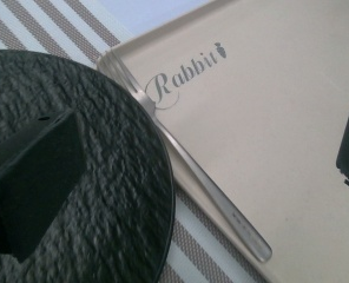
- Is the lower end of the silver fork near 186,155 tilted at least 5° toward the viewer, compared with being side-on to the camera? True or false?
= True
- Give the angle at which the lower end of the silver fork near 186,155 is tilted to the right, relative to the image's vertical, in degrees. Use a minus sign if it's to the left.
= 38
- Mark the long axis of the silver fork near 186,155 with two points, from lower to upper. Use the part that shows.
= 267,259 and 106,53
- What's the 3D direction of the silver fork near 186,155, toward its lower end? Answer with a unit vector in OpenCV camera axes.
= (0.59, 0.76, -0.28)
